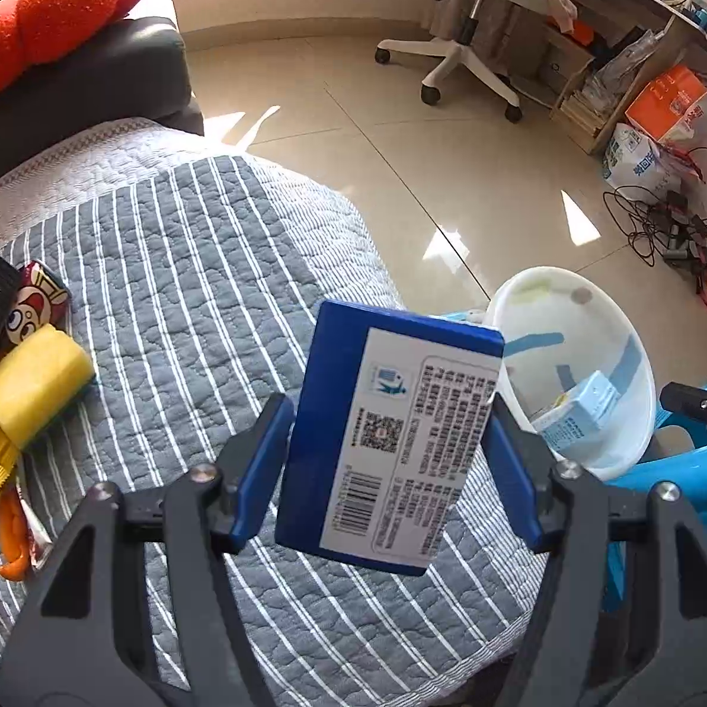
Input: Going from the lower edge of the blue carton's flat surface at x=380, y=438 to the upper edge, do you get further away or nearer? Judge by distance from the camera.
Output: nearer
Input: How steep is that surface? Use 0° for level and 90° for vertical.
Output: 32°
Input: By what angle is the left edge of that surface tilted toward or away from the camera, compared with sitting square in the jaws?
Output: 6° away
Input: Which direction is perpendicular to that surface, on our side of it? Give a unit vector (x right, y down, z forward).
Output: (-0.17, 0.10, -0.98)
